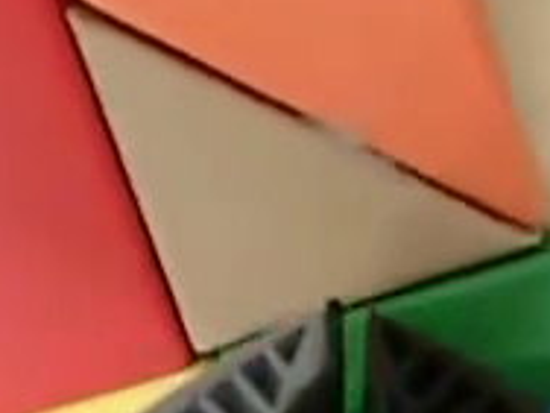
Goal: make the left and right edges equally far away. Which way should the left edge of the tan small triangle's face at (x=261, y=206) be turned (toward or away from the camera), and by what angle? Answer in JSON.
{"turn": "toward", "degrees": 10}
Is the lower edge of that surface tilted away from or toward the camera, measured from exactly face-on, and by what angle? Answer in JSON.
{"direction": "away", "degrees": 22}
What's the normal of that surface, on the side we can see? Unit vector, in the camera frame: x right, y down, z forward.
[-0.15, 0.38, -0.91]
